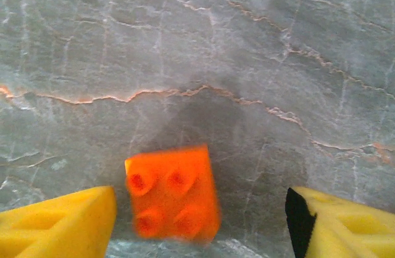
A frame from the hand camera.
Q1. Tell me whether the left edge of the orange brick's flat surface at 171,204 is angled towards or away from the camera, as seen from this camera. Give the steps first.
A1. Normal (right, down, forward): [-0.16, 0.04, -0.99]
Result: Away

